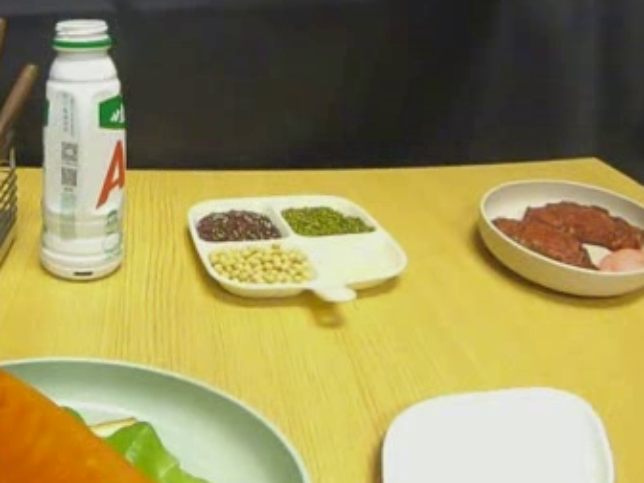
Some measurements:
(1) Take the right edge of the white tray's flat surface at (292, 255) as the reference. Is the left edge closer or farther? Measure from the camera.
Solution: Closer.
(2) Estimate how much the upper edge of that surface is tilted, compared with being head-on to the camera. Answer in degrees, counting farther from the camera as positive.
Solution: 62
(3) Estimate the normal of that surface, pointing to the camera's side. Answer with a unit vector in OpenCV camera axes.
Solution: x=0.15, y=-0.89, z=-0.44
